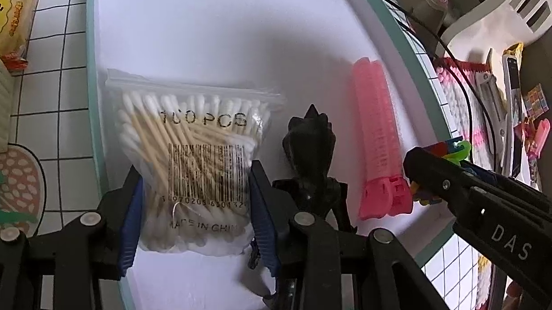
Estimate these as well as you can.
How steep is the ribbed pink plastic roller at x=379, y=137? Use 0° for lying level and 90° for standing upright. 1 degree.
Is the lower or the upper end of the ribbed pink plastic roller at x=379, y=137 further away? The upper end.
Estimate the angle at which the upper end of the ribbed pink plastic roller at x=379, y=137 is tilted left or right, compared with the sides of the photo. 8 degrees left.
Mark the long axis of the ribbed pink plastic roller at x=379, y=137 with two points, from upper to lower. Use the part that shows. x=363, y=57 and x=385, y=217
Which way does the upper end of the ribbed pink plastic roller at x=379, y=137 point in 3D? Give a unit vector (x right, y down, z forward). (-0.01, -0.96, 0.27)
